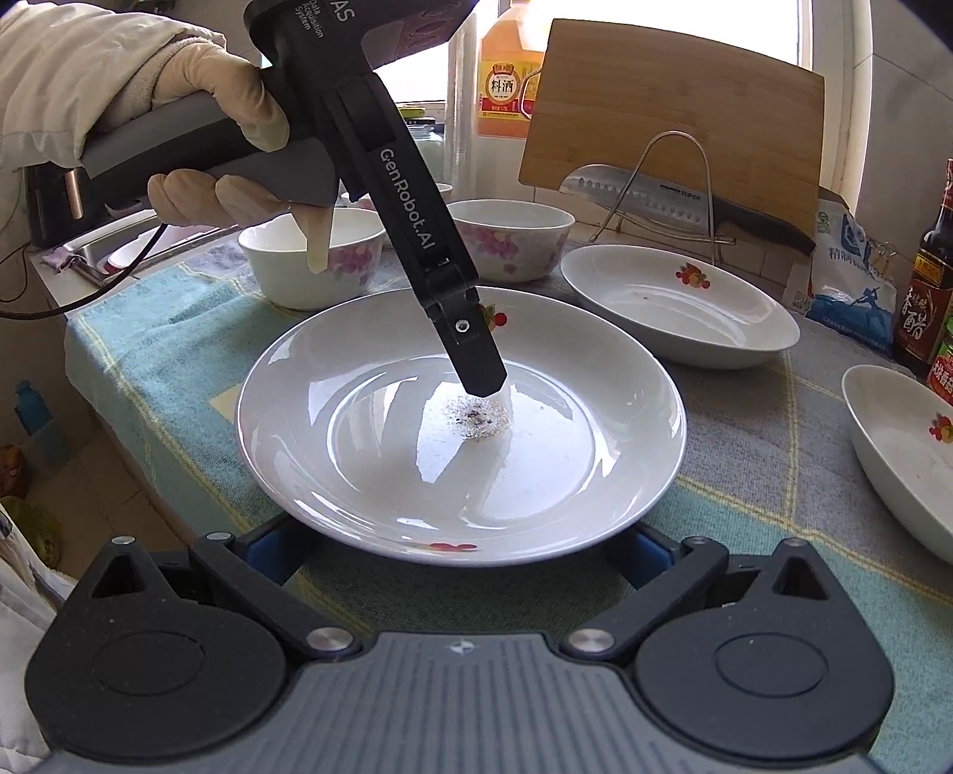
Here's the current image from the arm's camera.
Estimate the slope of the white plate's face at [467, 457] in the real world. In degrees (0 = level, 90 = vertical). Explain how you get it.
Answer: Normal (right, down, forward): x=0.04, y=-0.78, z=-0.62
Up: x=0.05, y=-0.82, z=-0.57
Result: 4 deg
